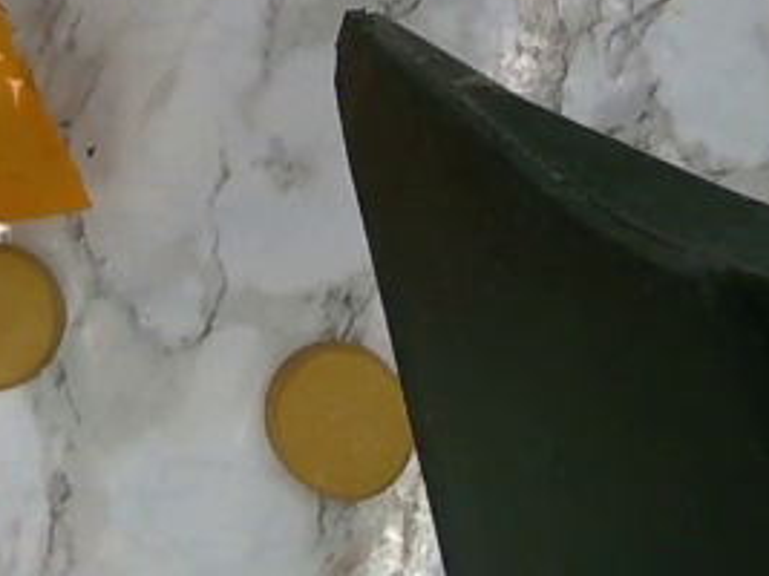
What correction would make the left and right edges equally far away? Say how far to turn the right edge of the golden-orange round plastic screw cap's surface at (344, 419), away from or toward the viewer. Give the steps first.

Normal (right, down, forward): [0.17, 0.05, -0.98]
Result: Turn it toward the viewer by 8 degrees

